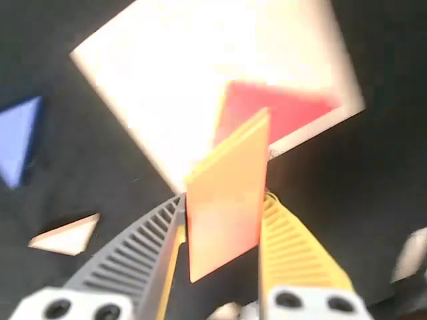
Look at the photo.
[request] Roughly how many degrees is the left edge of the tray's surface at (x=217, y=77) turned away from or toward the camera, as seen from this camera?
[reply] 0 degrees.
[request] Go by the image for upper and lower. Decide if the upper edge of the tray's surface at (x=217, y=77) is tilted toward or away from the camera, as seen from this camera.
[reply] Toward the camera.
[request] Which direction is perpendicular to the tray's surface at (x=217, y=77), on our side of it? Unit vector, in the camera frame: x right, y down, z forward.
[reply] x=-0.01, y=0.50, z=-0.87
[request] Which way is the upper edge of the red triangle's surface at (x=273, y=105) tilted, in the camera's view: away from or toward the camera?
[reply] Toward the camera.
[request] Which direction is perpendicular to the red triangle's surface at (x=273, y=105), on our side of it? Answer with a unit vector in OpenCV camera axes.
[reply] x=0.00, y=0.50, z=-0.87
